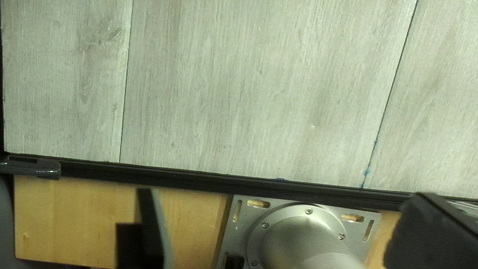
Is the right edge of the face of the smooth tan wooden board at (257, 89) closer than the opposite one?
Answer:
no
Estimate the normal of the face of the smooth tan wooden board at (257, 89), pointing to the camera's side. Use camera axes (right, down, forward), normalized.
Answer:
(0.18, 0.18, -0.97)
